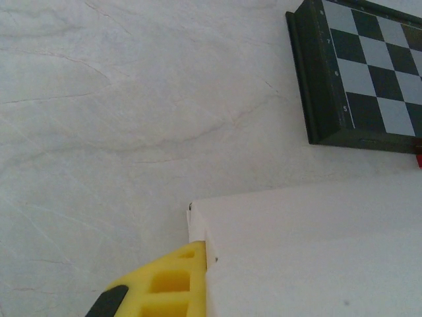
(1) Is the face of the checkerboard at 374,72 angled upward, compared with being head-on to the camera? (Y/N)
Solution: Y
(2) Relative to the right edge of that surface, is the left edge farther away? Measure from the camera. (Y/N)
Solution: N
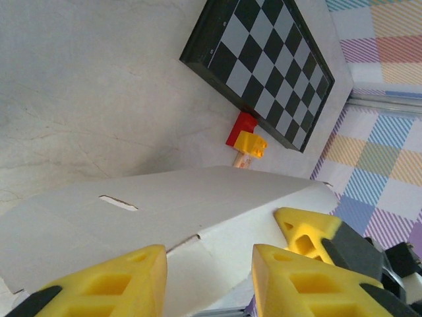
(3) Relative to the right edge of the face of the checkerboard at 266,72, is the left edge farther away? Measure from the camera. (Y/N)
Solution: N
